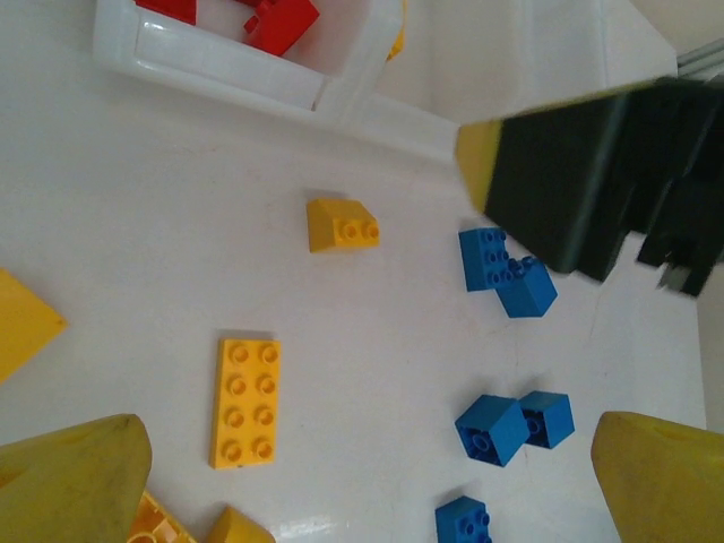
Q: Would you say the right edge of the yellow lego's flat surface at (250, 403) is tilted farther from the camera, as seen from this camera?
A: yes
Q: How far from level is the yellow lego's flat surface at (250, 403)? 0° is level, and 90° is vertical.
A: 1°
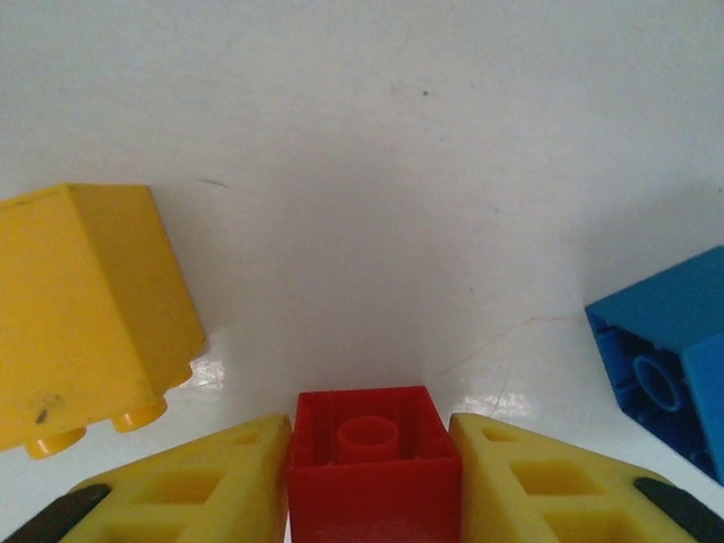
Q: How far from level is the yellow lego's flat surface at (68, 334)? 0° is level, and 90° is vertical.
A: 1°
